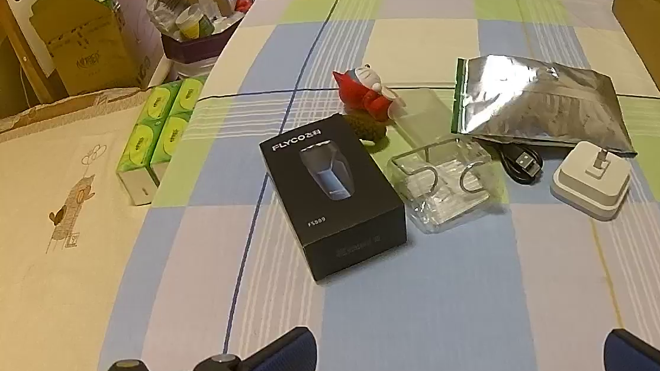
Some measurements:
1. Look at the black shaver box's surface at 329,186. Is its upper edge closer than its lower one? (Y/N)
N
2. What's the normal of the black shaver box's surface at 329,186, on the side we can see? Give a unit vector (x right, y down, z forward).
[-0.14, -0.69, -0.71]
